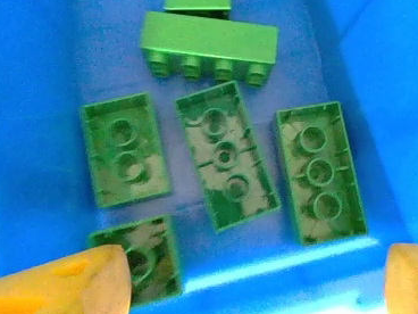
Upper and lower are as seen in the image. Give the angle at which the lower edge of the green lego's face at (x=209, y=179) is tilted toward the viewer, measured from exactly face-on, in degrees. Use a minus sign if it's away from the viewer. 5
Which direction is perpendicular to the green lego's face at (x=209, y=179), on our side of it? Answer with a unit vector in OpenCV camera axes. (-0.07, -0.14, -0.99)
